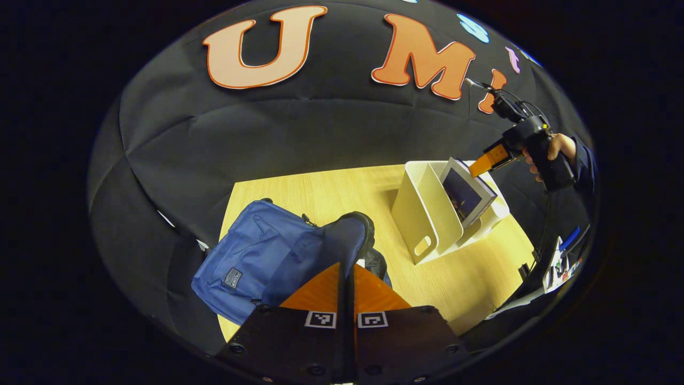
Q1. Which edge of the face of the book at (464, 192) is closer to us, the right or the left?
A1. The right edge

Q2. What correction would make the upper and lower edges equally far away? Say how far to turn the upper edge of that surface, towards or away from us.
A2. Turn it away from us by 7 degrees

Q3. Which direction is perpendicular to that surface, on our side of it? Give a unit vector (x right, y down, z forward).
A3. x=-0.98, y=0.11, z=-0.15

